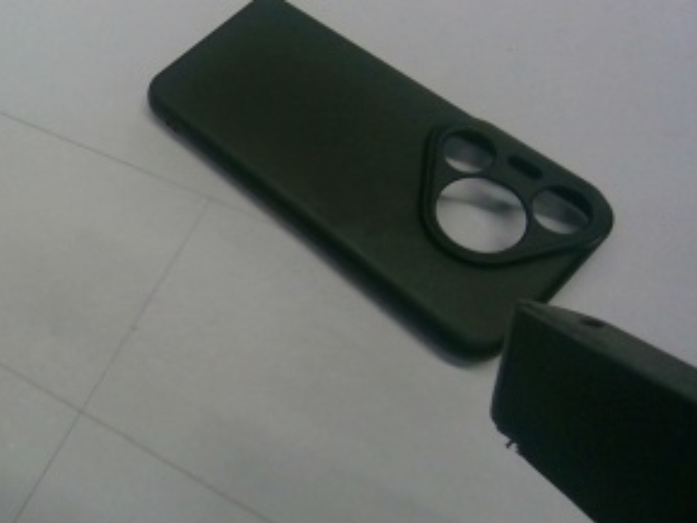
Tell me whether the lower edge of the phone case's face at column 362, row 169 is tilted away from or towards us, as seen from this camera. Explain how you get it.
Normal (right, down, forward): (0.15, -0.42, -0.90)
Result: towards us
